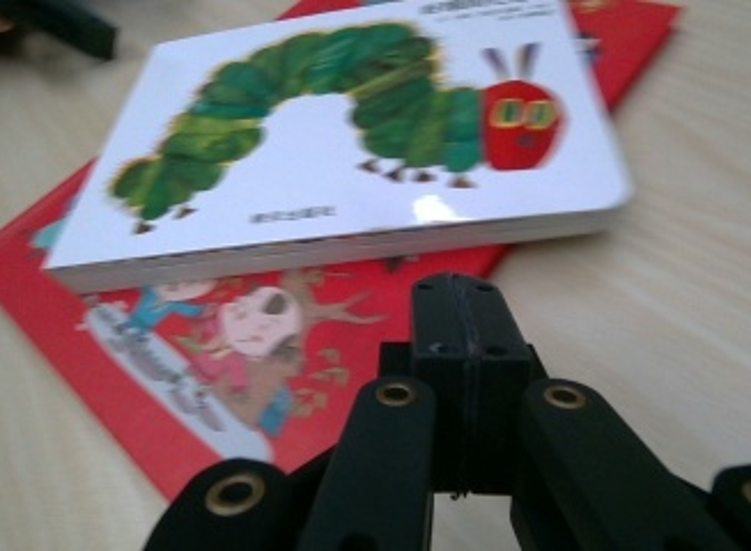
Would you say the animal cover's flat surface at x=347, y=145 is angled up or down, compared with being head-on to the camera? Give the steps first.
Normal (right, down, forward): (-0.20, -0.55, -0.81)
Result: Up

